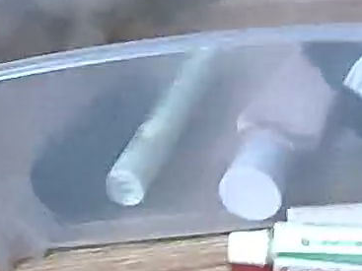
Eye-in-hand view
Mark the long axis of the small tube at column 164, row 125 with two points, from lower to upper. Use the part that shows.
column 118, row 204 and column 214, row 48
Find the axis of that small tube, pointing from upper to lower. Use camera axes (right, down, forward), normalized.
[-0.45, 0.70, 0.56]
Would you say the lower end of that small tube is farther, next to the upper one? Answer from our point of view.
Yes
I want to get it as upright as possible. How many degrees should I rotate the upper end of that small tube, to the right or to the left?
Turn it 35 deg to the left
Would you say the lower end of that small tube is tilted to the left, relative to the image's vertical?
Yes
